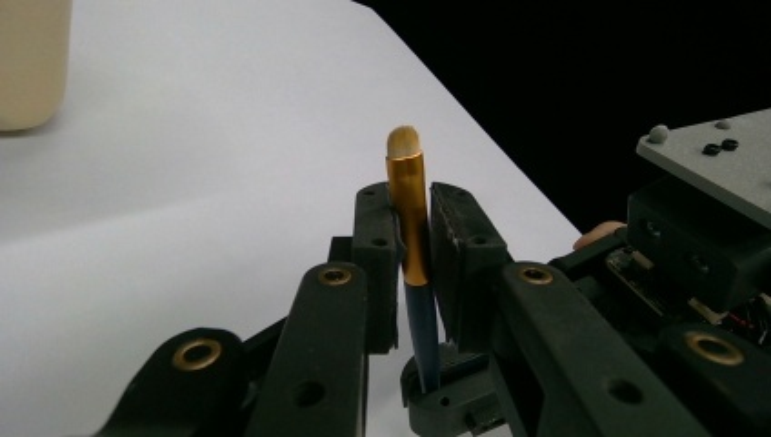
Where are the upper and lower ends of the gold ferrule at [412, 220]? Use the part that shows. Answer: [402, 156] and [422, 285]
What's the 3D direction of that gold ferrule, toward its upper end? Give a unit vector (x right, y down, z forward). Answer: x=-0.16, y=-0.95, z=-0.26
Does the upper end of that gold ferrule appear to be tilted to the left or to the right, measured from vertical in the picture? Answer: left
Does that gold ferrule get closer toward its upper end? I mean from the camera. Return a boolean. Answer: true
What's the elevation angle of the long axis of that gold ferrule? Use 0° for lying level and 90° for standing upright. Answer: 38°
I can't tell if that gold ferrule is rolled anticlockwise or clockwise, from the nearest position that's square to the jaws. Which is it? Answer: anticlockwise
